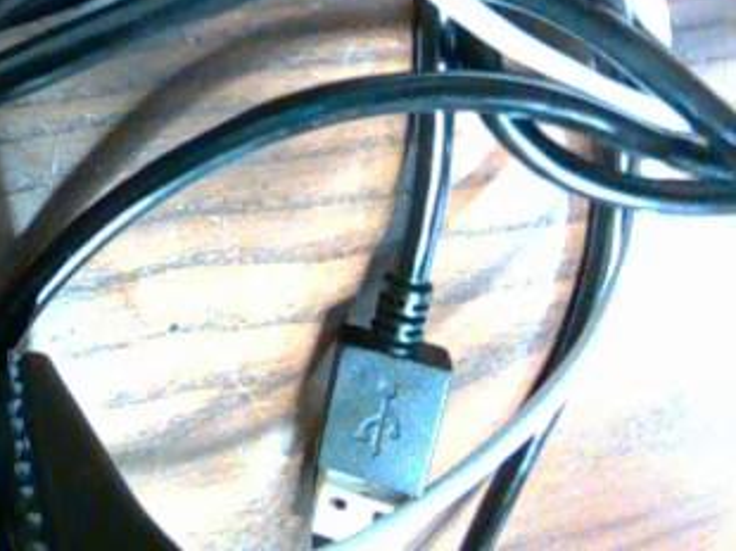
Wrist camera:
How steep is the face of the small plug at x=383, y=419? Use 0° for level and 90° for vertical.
25 deg
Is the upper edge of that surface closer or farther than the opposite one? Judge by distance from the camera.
closer
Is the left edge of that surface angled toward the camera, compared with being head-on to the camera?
yes
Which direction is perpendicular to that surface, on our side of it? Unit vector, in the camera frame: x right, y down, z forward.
x=0.28, y=0.49, z=-0.83
